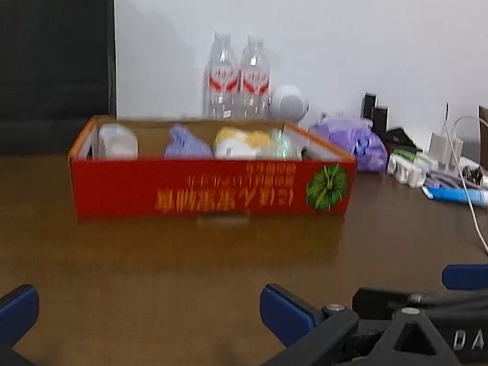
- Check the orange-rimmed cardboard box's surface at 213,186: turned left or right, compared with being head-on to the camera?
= right
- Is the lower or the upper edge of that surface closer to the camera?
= upper
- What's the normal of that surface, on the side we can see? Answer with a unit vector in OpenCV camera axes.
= [0.28, 0.40, -0.87]
